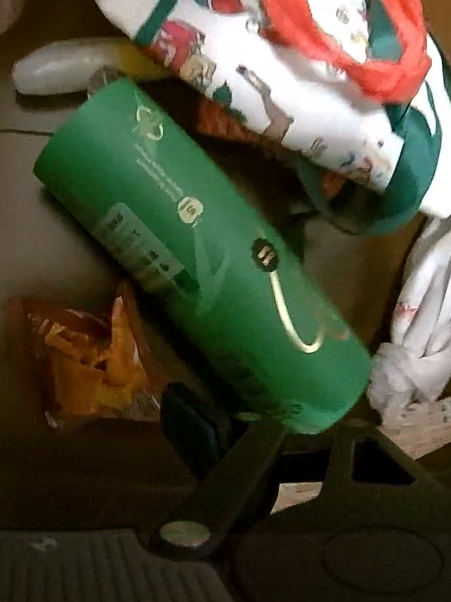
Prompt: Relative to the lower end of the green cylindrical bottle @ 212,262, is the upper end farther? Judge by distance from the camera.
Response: no

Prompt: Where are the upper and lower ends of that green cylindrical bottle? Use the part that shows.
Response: 72,116 and 338,418

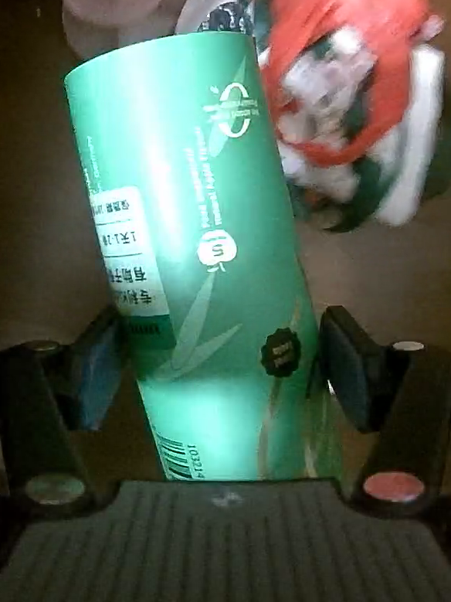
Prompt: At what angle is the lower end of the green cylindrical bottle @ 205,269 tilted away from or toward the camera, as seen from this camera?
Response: 10 degrees away from the camera

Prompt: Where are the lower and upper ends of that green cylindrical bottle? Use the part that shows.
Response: 256,497 and 158,39

